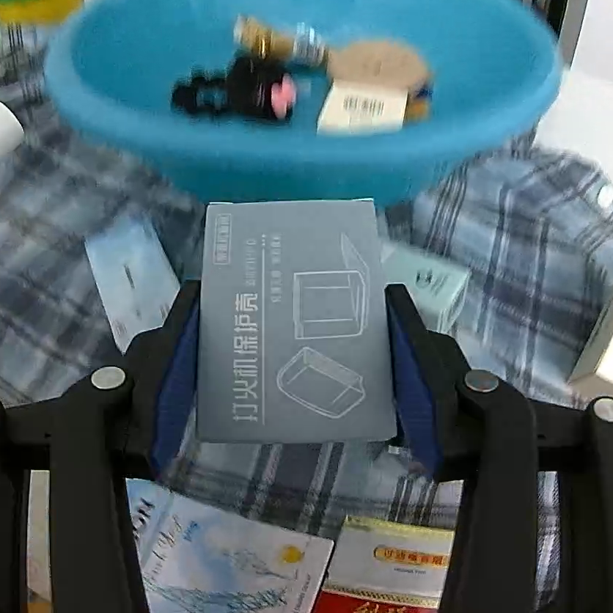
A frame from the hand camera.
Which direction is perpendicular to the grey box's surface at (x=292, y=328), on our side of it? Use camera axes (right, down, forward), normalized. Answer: [-0.01, -0.26, -0.97]
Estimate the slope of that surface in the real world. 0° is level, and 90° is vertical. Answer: 19 degrees
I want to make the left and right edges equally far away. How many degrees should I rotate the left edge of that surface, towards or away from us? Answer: turn it 2 degrees towards us
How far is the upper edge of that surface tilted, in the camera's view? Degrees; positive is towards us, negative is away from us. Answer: -12
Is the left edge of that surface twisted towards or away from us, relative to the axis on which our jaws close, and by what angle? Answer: 3 degrees away
